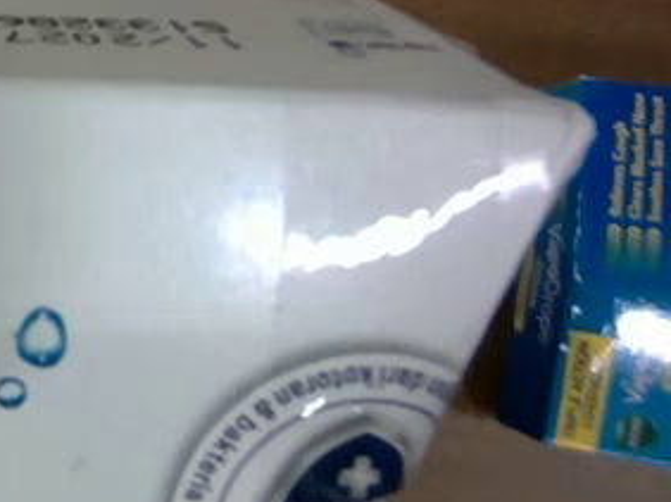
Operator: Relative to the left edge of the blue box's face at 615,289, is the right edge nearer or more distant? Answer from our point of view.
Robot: more distant
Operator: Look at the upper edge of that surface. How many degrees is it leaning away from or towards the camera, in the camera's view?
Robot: 2 deg towards
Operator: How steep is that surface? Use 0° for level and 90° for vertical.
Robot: 3 deg
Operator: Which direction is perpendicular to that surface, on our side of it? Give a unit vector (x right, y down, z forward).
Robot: (0.28, 0.01, -0.96)
